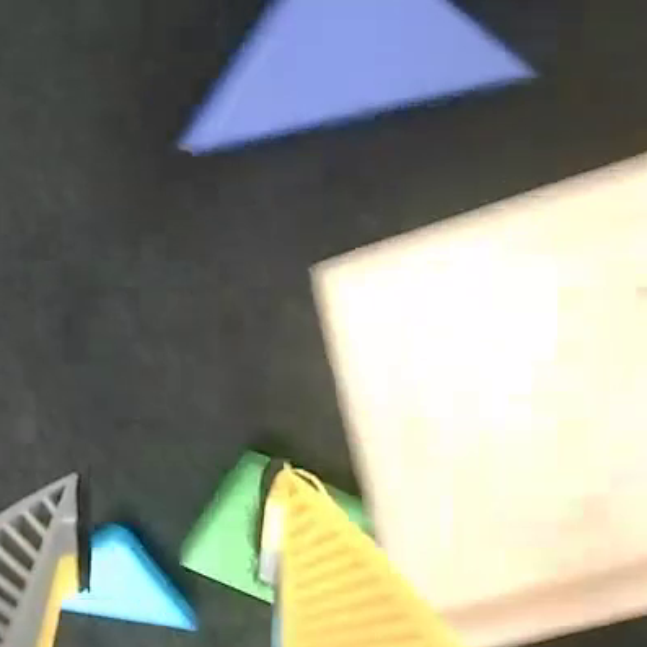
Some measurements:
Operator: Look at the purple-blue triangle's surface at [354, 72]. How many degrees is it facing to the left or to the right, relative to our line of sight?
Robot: 16° to the right
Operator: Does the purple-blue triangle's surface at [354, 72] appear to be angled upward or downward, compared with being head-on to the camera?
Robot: downward
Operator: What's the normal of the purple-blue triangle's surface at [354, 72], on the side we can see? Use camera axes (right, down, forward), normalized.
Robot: (0.23, 0.45, -0.86)
